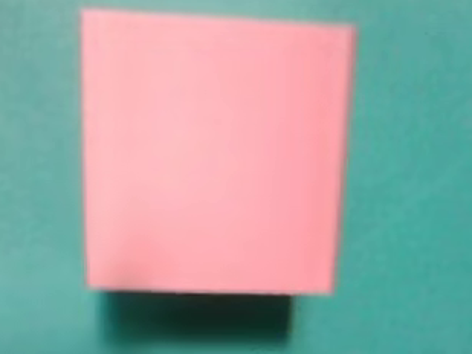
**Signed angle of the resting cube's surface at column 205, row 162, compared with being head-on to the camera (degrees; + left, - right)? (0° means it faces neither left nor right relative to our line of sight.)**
-2

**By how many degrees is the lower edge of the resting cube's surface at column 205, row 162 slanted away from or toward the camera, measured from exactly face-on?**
away by 7°

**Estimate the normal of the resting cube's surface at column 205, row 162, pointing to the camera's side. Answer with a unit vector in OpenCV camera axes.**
x=0.07, y=0.13, z=-0.99

